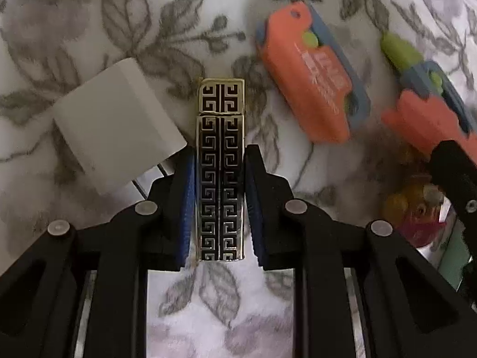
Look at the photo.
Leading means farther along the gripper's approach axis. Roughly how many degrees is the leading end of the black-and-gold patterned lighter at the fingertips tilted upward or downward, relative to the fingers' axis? Up by 62 deg.
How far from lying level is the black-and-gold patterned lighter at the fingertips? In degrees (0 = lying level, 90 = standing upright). 1 deg.
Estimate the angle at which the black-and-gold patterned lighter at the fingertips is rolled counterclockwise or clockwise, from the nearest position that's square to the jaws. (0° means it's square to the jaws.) 0 deg.
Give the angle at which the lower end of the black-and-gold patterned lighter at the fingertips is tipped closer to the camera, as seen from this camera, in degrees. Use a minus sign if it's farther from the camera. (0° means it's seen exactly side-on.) -6
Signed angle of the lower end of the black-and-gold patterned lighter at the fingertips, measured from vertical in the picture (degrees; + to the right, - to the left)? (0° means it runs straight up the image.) 0
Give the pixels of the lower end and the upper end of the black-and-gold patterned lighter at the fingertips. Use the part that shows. (x=219, y=261) and (x=218, y=78)
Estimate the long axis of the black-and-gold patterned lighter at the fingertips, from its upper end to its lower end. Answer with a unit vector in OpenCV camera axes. [0.01, 0.99, 0.12]
